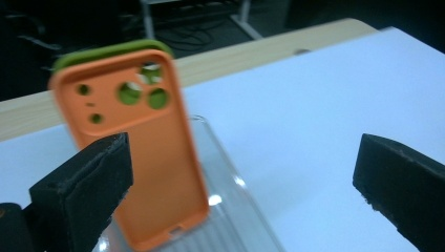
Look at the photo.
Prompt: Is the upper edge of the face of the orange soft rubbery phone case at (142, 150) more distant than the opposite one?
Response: no

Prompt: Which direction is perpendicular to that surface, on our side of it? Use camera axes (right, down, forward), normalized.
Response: (0.43, 0.26, -0.86)

